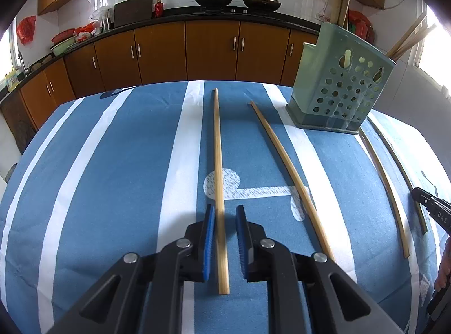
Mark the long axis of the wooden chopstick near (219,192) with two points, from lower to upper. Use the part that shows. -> (224,294) and (215,88)
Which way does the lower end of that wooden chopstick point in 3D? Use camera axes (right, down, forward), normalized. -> x=0.05, y=0.77, z=-0.63
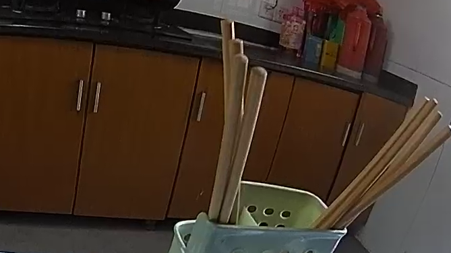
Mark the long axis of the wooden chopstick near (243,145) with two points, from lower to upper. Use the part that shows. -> (224,223) and (257,66)
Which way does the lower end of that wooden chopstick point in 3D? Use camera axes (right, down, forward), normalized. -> x=-0.12, y=0.72, z=0.68
